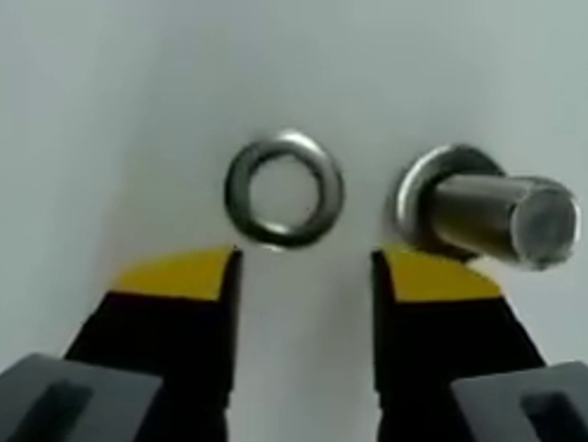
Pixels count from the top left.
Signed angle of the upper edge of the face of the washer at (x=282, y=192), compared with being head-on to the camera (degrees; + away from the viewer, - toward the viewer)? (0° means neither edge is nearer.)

-4

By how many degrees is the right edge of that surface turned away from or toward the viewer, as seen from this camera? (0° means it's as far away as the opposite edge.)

1° away

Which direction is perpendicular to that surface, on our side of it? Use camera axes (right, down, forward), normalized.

(0.04, 0.12, -0.99)

